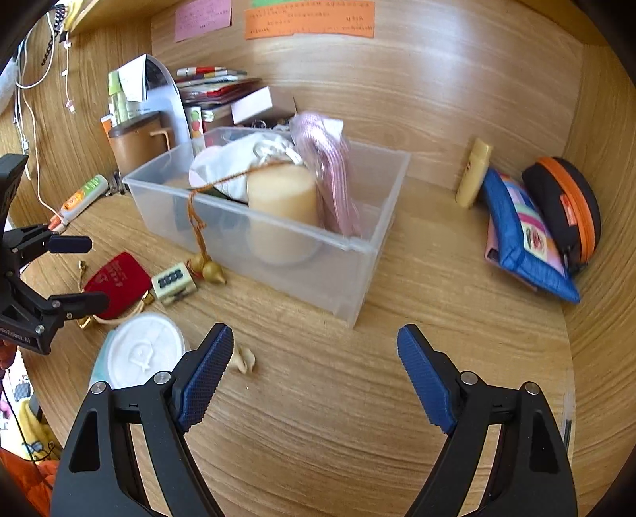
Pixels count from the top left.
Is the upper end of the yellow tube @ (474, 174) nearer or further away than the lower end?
Nearer.
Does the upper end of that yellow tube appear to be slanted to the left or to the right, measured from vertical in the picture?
To the right.
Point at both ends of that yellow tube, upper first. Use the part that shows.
(485, 141) and (462, 207)
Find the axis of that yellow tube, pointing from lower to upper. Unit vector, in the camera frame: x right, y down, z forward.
(0.02, -0.69, -0.72)
